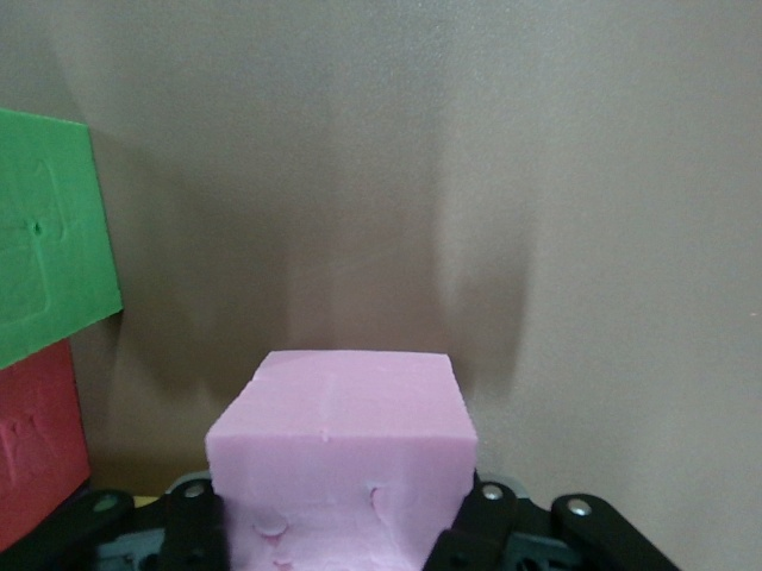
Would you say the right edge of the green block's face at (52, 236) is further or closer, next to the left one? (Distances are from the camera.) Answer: Further.
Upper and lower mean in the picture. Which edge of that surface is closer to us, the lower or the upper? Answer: Lower.
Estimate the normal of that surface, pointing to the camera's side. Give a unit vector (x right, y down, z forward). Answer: [1.00, -0.07, -0.06]
